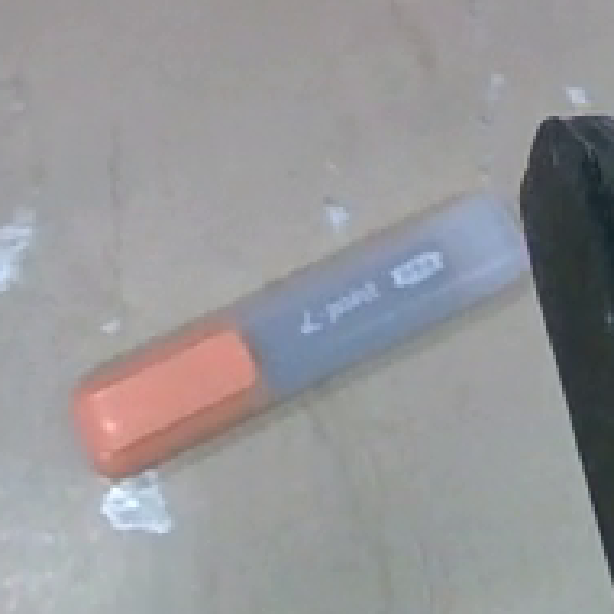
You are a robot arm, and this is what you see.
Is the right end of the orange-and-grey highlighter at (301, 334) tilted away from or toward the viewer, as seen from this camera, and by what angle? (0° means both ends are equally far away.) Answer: 6° away
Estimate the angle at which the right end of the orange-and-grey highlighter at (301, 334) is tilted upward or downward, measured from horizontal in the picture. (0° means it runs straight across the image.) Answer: 26° up
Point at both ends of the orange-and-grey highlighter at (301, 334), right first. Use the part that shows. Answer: (515, 229) and (82, 440)
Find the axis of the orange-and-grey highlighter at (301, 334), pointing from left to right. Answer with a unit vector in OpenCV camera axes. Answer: (0.90, -0.43, 0.11)
